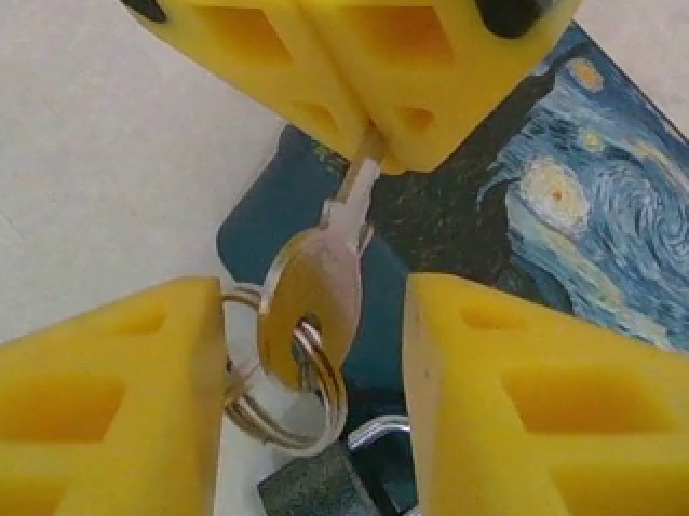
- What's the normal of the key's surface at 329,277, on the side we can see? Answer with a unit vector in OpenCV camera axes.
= (0.74, 0.10, -0.66)
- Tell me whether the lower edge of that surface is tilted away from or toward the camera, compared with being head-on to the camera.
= Away from the camera.
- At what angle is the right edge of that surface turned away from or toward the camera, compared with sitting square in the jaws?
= 46 degrees away from the camera.
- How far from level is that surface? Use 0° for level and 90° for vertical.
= 35 degrees.
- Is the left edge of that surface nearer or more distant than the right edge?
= Nearer.
